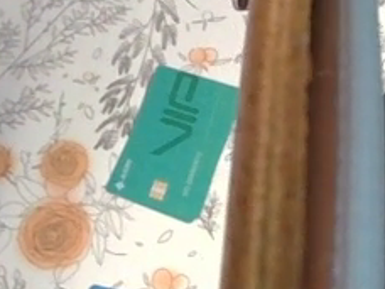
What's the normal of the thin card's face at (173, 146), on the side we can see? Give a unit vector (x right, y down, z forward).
x=-0.01, y=-0.35, z=-0.94
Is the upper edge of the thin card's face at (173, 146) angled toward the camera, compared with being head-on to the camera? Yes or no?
No.
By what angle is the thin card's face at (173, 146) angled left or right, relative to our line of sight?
2° left.
